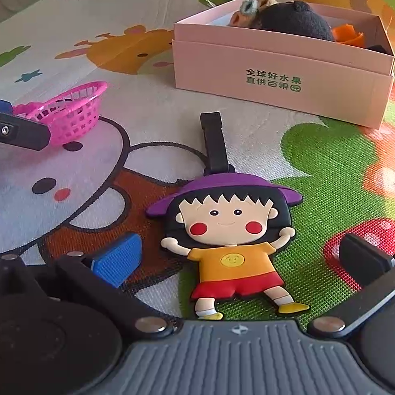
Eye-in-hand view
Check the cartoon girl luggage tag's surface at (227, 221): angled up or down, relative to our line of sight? up
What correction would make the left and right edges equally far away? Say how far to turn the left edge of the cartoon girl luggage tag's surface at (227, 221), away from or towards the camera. turn it towards the camera by 2°
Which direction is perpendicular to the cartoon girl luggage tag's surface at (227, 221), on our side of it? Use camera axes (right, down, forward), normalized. x=-0.09, y=-0.69, z=-0.72
